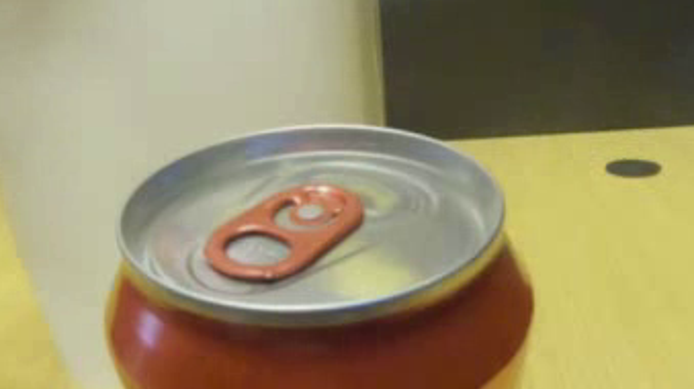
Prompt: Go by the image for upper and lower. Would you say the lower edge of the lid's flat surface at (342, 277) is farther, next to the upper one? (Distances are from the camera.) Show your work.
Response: Normal (right, down, forward): x=-0.05, y=-0.82, z=-0.58
Result: no

